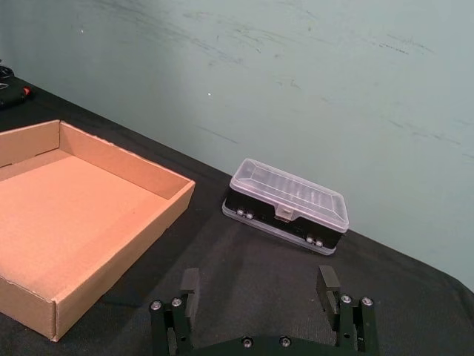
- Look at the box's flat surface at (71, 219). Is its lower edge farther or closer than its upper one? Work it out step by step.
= Normal (right, down, forward): (0.31, -0.84, -0.44)
Result: Closer.
